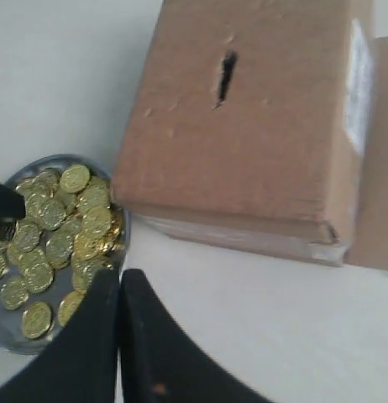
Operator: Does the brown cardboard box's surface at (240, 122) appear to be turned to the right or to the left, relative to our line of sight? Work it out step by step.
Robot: Normal (right, down, forward): [-0.34, -0.36, -0.87]
Result: Left.
